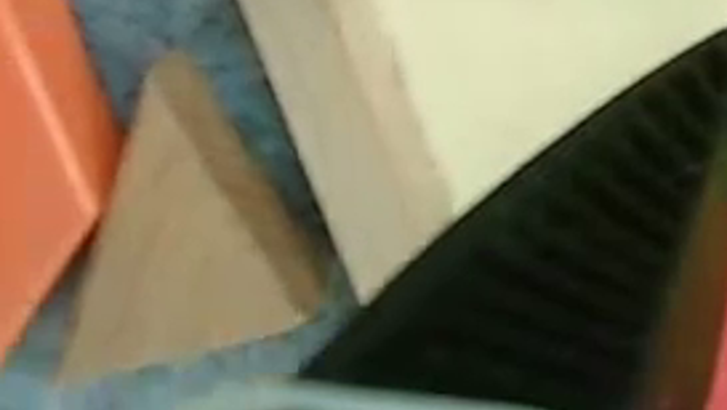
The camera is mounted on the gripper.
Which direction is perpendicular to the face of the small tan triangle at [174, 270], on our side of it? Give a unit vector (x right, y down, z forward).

(-0.30, 0.58, -0.75)

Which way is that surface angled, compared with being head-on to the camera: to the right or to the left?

To the left.

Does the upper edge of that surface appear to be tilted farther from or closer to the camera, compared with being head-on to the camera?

Closer to the camera.

